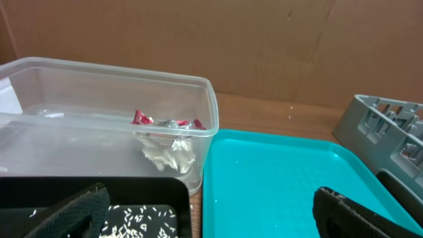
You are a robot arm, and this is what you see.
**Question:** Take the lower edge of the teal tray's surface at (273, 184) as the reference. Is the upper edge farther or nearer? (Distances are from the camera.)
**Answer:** farther

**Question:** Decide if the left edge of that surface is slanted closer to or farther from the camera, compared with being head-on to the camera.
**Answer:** closer

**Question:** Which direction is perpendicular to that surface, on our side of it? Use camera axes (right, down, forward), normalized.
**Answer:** (0.15, -0.85, -0.50)

